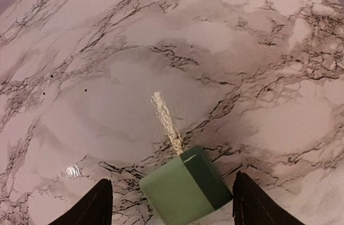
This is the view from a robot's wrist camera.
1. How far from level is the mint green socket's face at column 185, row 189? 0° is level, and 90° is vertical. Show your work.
Normal (right, down, forward): (-0.22, -0.15, -0.96)
Up: (-0.15, -0.16, -0.97)
Result: 4 degrees
